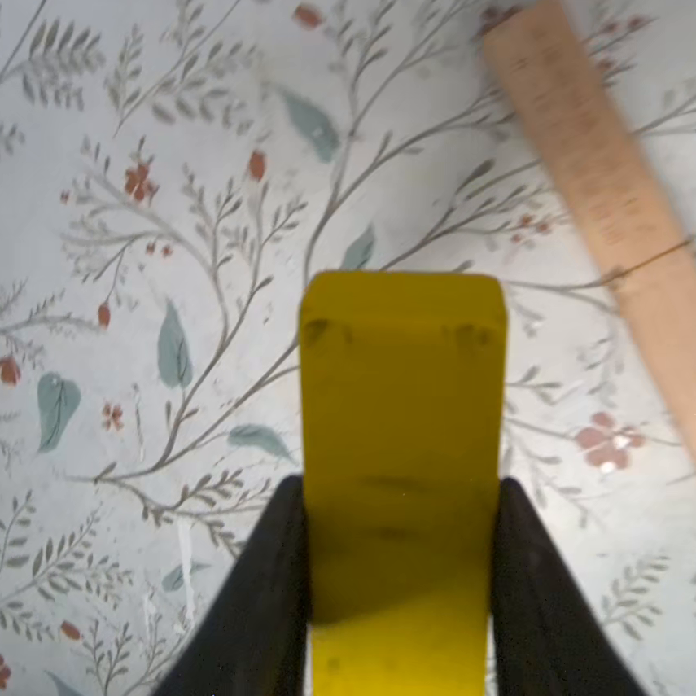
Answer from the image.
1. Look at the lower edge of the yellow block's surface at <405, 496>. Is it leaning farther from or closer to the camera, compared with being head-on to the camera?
farther
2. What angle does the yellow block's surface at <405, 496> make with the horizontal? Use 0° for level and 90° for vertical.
13°
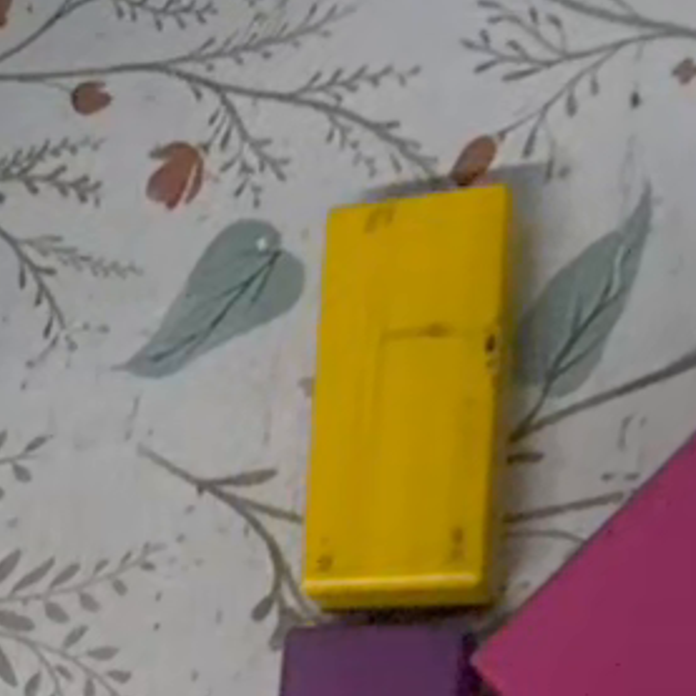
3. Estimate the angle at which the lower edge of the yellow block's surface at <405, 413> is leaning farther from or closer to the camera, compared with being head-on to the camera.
closer by 22°
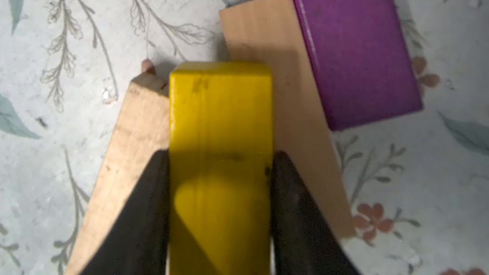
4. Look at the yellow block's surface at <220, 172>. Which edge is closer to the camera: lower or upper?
upper
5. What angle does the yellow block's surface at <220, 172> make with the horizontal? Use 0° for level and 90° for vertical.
6°
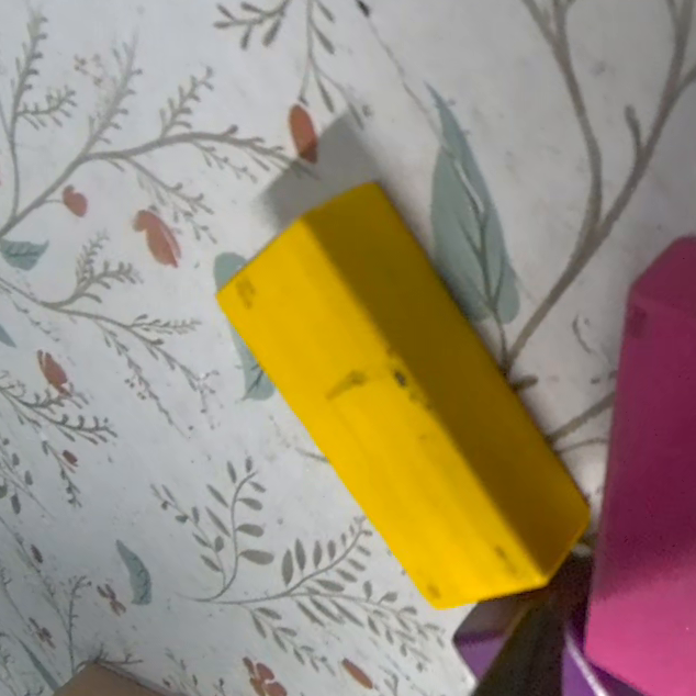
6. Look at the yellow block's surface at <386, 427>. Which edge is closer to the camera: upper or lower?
upper
